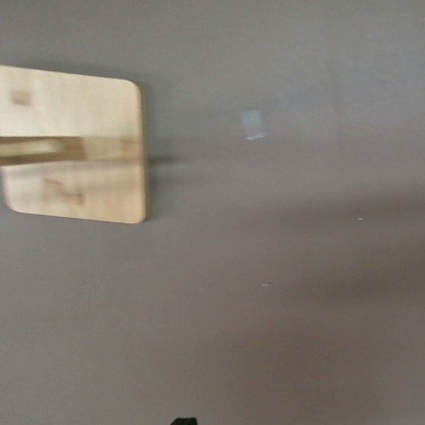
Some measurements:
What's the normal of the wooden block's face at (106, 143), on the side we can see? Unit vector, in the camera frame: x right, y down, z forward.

x=-0.33, y=0.18, z=-0.93

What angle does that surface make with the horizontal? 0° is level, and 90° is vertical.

0°

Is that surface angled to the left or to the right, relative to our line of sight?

To the left

